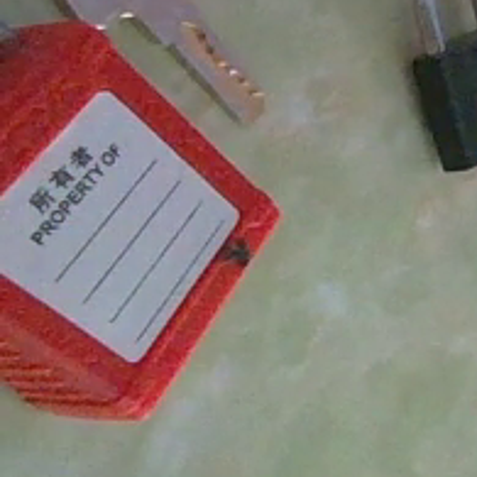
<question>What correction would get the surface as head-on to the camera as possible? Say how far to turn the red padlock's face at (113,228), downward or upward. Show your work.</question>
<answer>Normal (right, down, forward): x=0.65, y=0.01, z=-0.76
Result: turn it up by 1 degree</answer>
